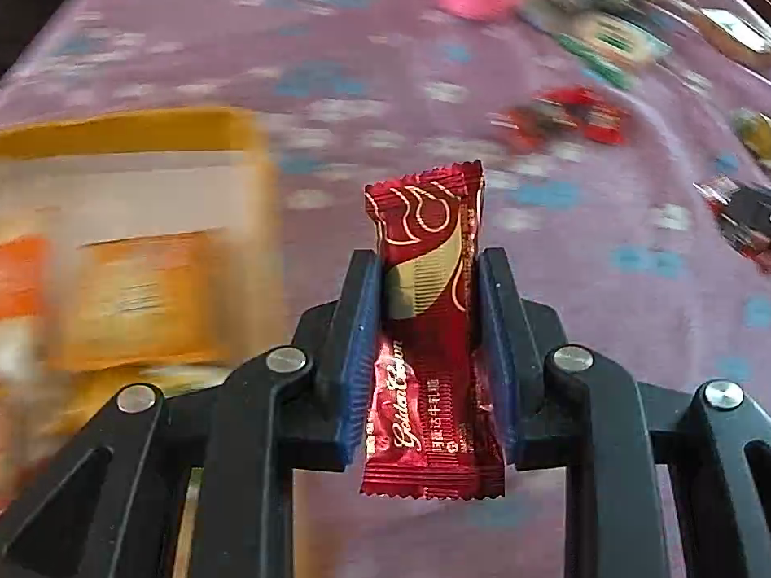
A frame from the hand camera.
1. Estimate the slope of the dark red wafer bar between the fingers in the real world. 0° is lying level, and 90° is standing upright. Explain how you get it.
Ends: lower (431,501); upper (432,162)
Axis, upper to lower (right, down, forward): x=-0.04, y=0.96, z=-0.28
Up: x=0.02, y=-0.48, z=-0.88
Result: 13°
